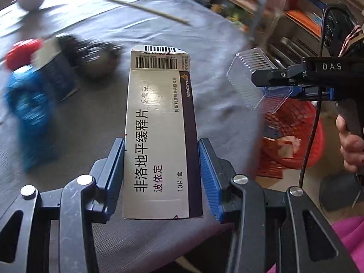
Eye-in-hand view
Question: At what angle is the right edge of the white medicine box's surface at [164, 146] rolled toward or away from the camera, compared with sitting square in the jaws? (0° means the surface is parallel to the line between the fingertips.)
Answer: away from the camera by 5°

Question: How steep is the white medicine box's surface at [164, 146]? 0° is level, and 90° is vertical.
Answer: 8°

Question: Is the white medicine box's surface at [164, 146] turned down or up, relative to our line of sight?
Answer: up

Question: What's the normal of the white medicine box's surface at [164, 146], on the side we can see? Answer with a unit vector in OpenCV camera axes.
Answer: (0.19, -0.37, -0.91)

